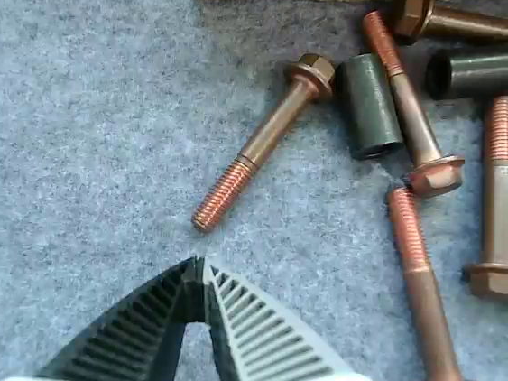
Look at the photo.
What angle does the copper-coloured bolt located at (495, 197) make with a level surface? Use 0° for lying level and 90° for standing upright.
5°
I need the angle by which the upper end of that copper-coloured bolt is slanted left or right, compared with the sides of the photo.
2° right
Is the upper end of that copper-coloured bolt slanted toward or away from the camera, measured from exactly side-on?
away from the camera
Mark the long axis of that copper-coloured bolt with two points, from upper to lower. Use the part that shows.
(499, 96) and (491, 297)
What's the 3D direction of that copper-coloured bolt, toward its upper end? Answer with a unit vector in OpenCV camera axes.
x=0.20, y=-0.92, z=0.33
